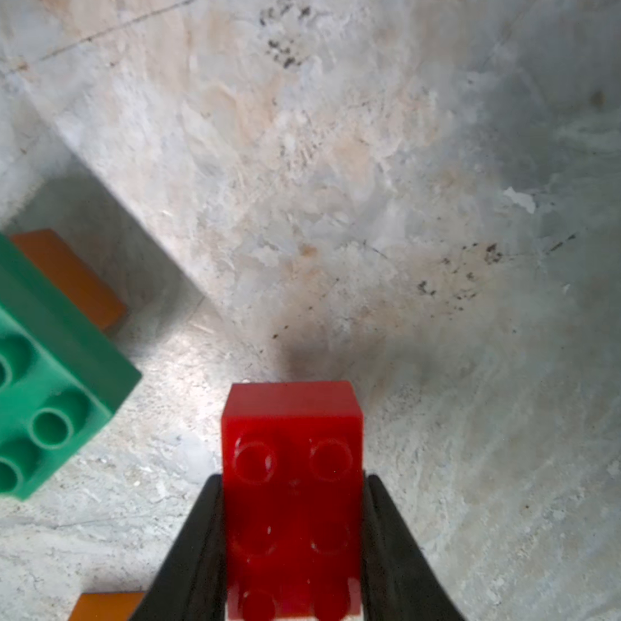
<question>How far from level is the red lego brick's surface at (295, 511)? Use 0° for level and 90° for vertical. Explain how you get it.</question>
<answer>Normal (right, down, forward): x=0.08, y=0.12, z=-0.99
Up: x=0.10, y=0.29, z=-0.95
Result: 10 deg.</answer>
